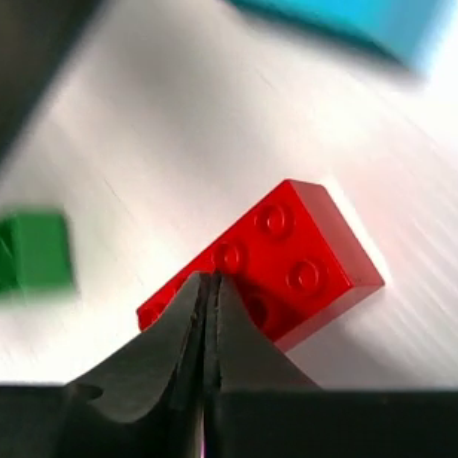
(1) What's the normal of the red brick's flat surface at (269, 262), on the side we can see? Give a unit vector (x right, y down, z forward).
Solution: [-0.60, -0.05, -0.80]
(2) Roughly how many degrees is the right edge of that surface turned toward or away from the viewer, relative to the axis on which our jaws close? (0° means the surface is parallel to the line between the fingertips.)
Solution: Toward by 36 deg
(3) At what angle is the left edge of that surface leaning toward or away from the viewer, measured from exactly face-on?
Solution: Away by 33 deg
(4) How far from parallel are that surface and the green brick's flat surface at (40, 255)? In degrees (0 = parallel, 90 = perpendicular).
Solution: 87 deg
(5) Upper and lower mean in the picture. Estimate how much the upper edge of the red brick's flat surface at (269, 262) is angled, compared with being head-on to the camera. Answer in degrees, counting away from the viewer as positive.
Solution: 0
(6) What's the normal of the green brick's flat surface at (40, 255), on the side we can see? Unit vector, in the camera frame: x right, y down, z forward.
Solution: [0.76, -0.20, -0.61]
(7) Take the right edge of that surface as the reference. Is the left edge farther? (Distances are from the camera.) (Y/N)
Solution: N
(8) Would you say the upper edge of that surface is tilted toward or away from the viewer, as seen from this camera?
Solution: Away
